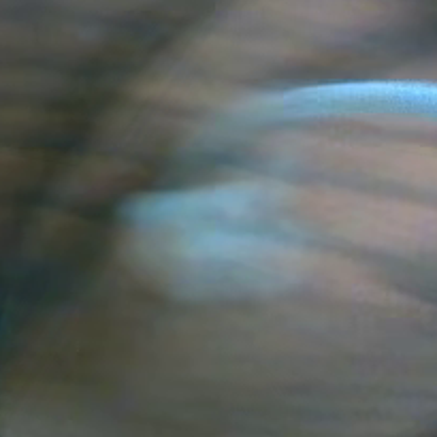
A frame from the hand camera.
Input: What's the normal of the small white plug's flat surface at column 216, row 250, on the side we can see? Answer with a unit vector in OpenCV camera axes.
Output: (0.42, -0.21, -0.88)
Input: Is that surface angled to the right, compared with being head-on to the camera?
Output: yes
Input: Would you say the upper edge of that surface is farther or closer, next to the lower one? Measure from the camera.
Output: farther
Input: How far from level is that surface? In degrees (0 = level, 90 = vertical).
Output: 0 degrees
